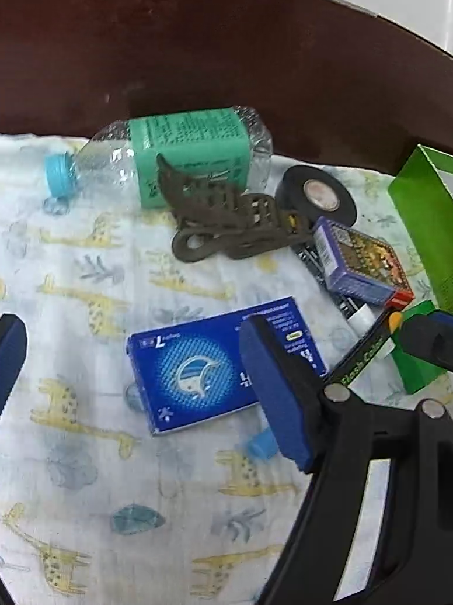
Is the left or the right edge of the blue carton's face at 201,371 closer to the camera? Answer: left
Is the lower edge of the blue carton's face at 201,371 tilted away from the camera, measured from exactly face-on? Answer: no
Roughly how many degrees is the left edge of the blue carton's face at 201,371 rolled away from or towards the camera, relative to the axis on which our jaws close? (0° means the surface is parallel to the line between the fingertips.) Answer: 6° towards
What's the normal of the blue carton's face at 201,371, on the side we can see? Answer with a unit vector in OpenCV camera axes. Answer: [0.31, -0.45, -0.83]
